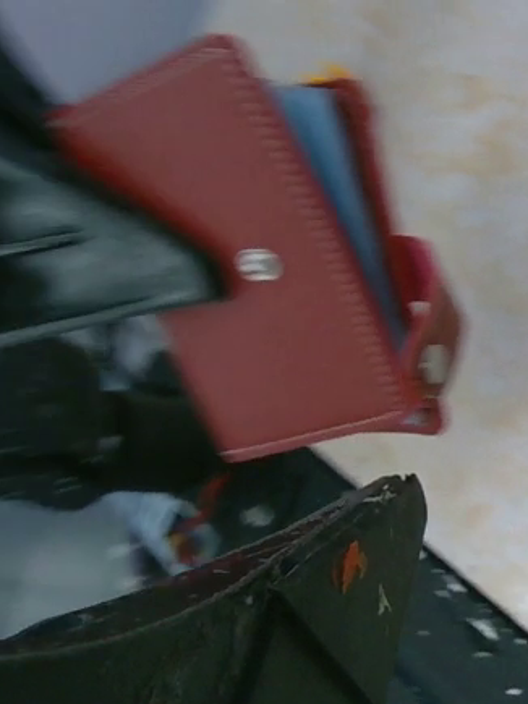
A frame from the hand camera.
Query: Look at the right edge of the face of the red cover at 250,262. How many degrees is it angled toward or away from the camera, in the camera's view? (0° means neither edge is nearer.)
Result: 40° toward.
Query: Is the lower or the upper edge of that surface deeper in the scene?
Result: Lower.
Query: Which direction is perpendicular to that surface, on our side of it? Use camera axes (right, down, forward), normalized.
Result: (-0.60, 0.39, -0.70)
